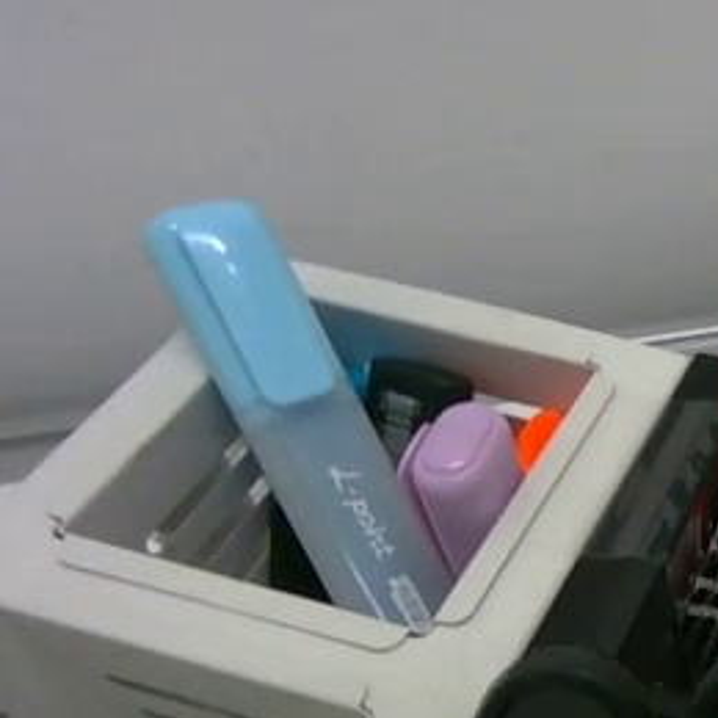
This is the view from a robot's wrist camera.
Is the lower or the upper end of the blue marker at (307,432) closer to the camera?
the lower end
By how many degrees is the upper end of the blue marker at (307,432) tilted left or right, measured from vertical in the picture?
left by 26 degrees
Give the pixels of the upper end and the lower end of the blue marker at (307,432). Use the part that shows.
(196,204) and (404,633)
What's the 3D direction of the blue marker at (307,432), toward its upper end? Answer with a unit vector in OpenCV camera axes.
[-0.36, -0.91, 0.21]
